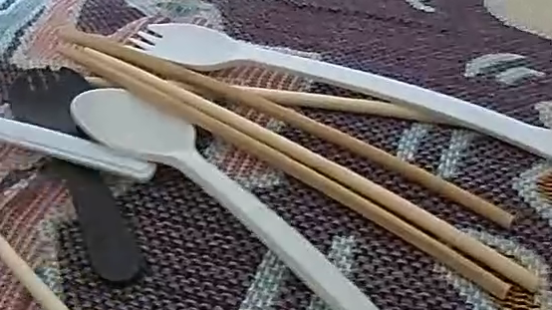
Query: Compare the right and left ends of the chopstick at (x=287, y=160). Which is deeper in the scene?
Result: The left end
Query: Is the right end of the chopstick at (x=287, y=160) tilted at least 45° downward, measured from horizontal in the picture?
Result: No
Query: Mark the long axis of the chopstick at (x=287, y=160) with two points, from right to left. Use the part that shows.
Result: (x=506, y=295) and (x=59, y=43)
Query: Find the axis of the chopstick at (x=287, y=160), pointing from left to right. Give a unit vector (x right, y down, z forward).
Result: x=0.75, y=0.42, z=-0.51
